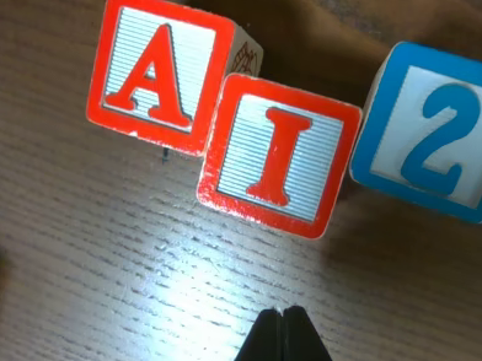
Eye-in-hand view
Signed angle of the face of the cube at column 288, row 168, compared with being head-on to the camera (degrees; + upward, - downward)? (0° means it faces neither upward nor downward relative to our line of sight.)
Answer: -6
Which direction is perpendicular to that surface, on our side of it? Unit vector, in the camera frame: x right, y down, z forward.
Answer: [-0.25, 0.13, -0.96]
